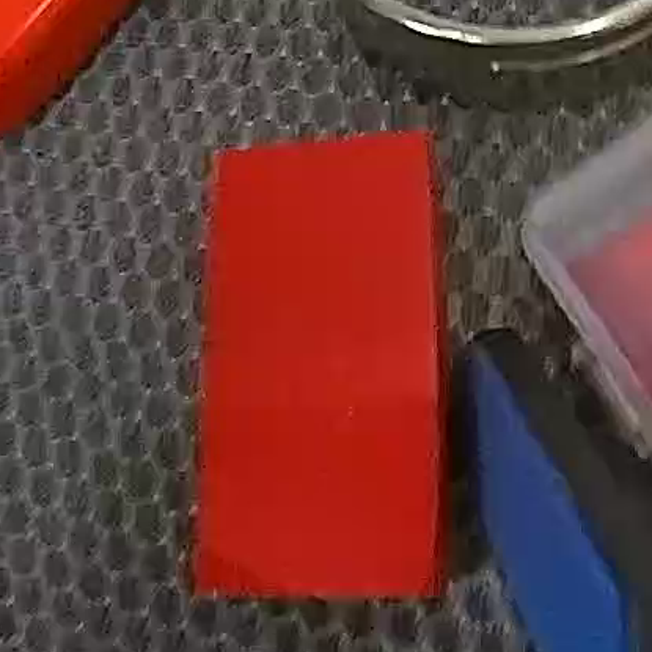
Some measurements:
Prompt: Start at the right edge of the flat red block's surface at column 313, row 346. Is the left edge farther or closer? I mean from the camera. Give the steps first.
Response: Normal (right, down, forward): (-0.31, -0.20, -0.93)
Result: farther

